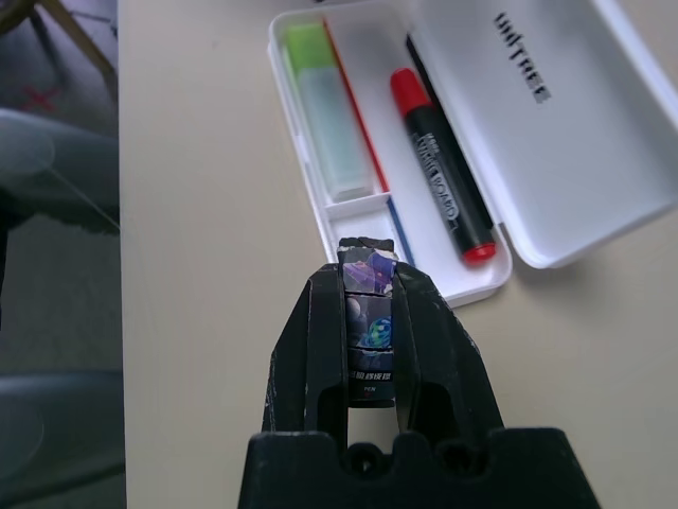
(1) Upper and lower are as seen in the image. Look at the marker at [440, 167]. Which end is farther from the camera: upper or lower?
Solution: upper
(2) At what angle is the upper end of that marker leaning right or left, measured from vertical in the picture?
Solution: left by 23 degrees
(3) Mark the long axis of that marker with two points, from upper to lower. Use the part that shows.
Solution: [399, 69] and [479, 263]
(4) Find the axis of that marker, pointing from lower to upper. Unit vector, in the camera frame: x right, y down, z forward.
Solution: (-0.26, -0.90, 0.34)
